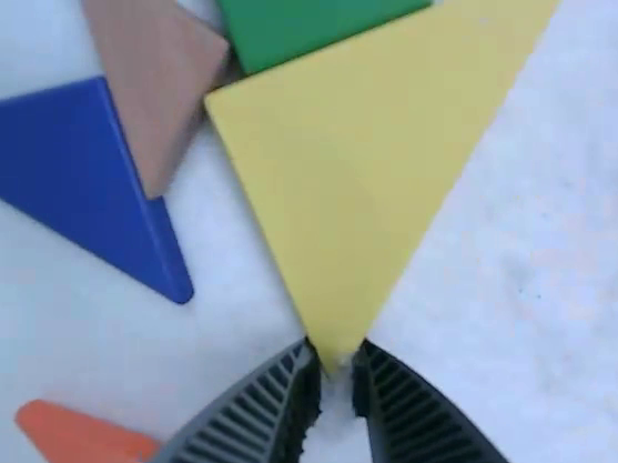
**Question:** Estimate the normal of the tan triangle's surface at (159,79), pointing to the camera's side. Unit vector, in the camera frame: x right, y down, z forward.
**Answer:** [-0.17, 0.27, -0.95]

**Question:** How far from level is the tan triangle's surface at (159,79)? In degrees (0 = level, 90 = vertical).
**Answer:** 3°

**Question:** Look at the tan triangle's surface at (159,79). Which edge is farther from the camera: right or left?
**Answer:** Left

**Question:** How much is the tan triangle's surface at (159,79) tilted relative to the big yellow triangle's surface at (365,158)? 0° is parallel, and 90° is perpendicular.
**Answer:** 8°

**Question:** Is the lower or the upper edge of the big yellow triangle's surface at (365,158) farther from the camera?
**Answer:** Lower

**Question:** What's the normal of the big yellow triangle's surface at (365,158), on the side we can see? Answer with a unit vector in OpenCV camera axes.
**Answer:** [-0.05, 0.33, -0.94]

